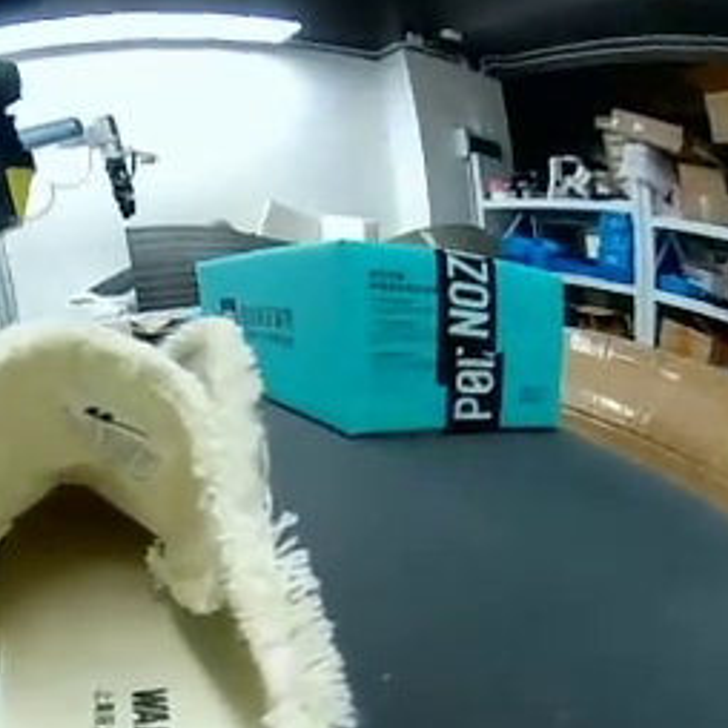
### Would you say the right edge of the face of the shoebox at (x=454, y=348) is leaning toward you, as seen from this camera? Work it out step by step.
Normal (right, down, forward): (0.52, 0.14, -0.85)
Result: No.

